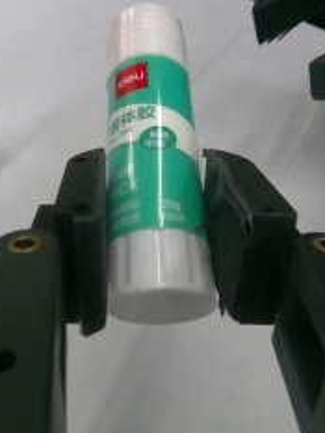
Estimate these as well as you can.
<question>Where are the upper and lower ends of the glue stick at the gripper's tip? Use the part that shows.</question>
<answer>(142, 4) and (159, 323)</answer>
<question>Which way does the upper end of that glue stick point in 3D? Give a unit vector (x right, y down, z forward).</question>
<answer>x=-0.06, y=-0.86, z=0.50</answer>
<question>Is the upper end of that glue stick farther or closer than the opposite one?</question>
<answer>Farther</answer>
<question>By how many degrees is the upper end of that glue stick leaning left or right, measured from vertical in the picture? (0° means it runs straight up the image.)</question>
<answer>3 deg left</answer>
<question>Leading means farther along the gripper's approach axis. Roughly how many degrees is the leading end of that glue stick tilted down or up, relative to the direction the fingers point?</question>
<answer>43 deg up</answer>
